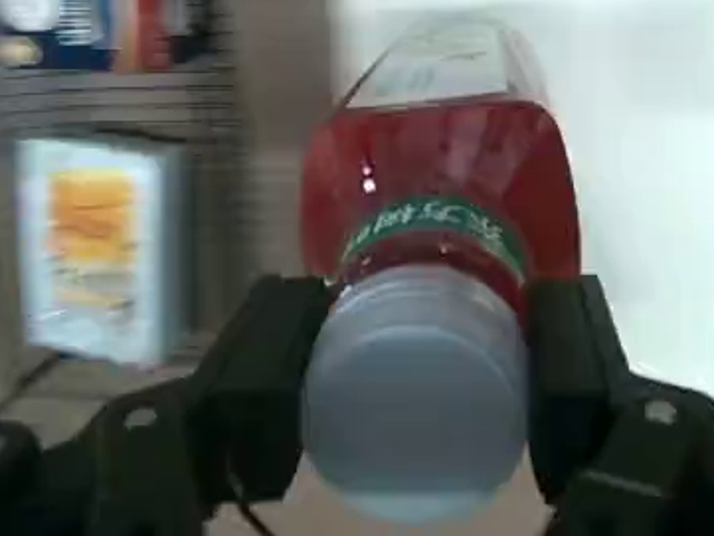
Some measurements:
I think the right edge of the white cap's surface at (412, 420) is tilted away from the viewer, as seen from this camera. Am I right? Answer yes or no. no
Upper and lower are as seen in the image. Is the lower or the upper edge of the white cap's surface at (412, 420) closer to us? upper
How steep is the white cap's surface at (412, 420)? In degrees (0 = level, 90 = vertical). 6°
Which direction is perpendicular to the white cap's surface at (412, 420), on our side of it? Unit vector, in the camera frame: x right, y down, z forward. [-0.19, 0.48, -0.86]
